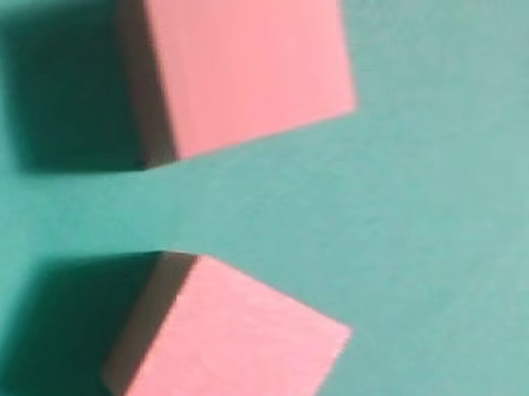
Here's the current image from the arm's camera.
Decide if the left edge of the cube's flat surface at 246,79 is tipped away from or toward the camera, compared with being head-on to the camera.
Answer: toward the camera
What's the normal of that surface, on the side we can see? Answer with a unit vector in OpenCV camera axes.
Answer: x=0.31, y=-0.01, z=-0.95
